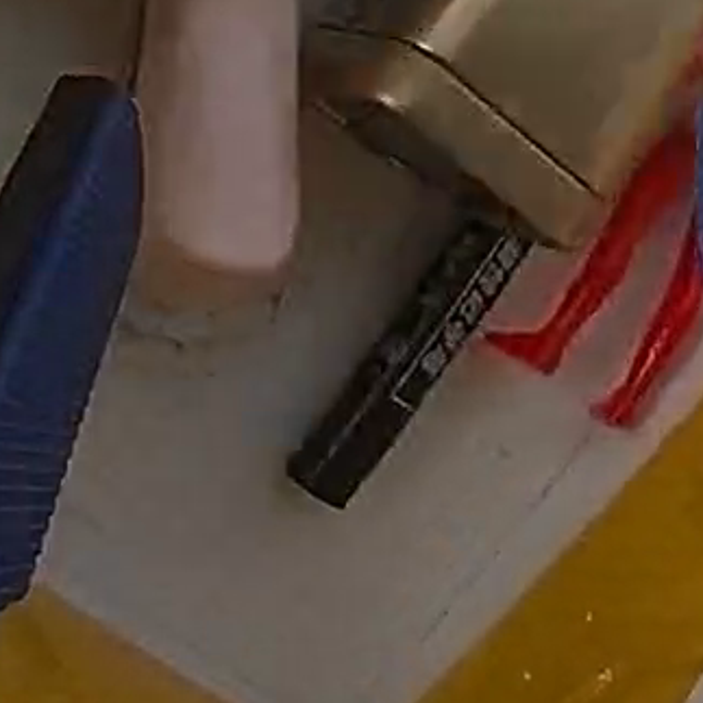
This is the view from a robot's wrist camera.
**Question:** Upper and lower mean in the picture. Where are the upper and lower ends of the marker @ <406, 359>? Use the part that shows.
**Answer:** <502, 220> and <307, 496>

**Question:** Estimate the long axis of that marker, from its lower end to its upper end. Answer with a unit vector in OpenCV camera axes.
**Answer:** (0.56, -0.82, -0.07)

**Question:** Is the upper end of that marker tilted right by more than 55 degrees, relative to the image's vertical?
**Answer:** nope

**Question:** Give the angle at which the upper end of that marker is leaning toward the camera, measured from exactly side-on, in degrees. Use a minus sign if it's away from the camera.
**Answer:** 3

